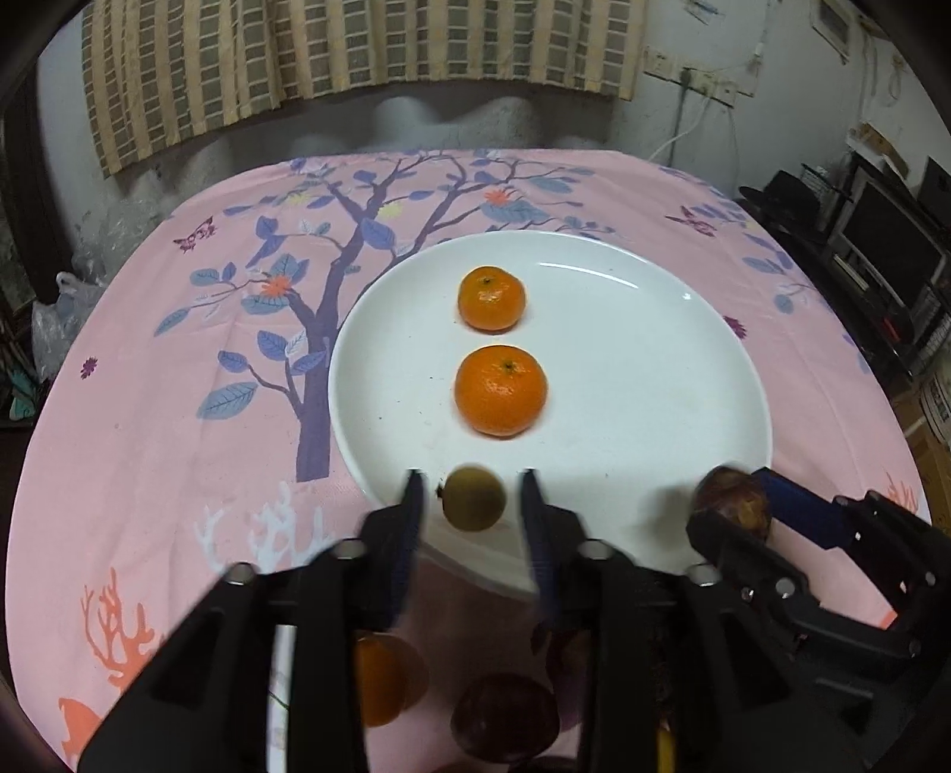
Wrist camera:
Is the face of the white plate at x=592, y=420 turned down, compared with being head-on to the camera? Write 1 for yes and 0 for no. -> 0
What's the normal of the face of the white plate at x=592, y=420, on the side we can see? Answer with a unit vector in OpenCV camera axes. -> (0.05, -0.59, -0.80)
